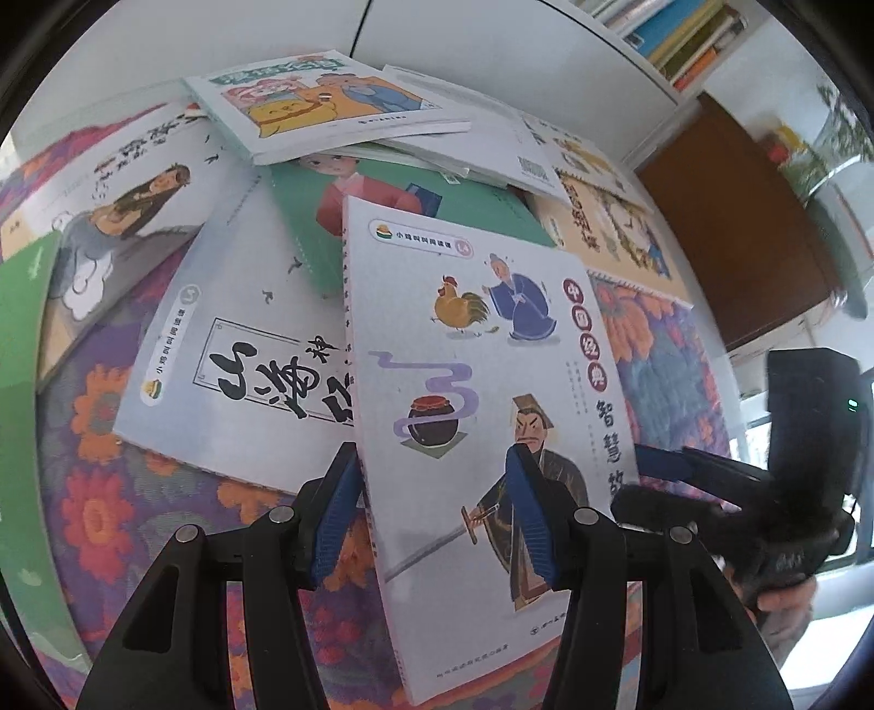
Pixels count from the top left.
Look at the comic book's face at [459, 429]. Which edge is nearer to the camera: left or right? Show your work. Normal (right, down, forward): [0.42, -0.29, -0.86]
Result: the left edge
